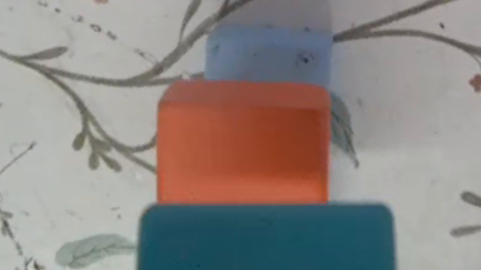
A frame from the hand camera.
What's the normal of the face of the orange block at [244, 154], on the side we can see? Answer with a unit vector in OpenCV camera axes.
(-0.10, 0.29, -0.95)

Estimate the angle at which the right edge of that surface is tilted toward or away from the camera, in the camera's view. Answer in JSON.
{"direction": "toward", "degrees": 6}

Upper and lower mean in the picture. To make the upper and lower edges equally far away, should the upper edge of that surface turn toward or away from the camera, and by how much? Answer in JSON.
{"turn": "away", "degrees": 18}

